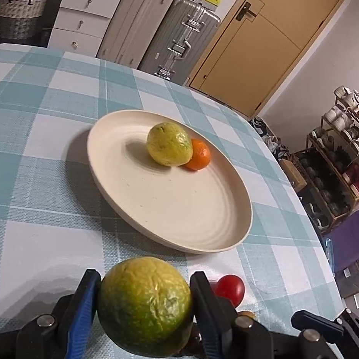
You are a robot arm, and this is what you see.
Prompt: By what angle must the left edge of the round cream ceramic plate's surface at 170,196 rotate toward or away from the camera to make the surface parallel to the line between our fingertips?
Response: Turn it away from the camera by 24 deg

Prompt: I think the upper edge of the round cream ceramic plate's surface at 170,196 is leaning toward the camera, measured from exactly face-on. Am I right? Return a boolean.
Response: False

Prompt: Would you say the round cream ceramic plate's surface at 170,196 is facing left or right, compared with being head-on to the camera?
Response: Right

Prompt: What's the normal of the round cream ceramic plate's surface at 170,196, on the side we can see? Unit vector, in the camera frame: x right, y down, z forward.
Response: [0.51, -0.63, -0.58]

